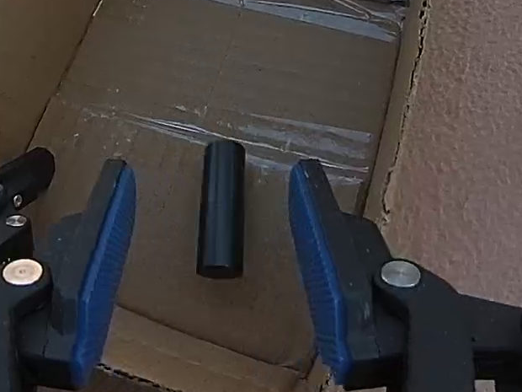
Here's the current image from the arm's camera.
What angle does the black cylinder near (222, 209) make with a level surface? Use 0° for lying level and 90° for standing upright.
11 degrees.
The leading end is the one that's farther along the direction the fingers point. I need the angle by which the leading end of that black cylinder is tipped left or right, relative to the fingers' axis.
Right by 2 degrees.
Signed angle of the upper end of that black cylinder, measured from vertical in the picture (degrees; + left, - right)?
-2
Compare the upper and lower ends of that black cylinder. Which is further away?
The upper end.
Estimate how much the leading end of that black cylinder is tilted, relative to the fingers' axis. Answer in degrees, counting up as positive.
34
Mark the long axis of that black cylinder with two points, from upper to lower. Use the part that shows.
(224, 140) and (220, 279)
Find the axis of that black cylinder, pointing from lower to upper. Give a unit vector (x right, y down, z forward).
[-0.02, -0.91, 0.40]
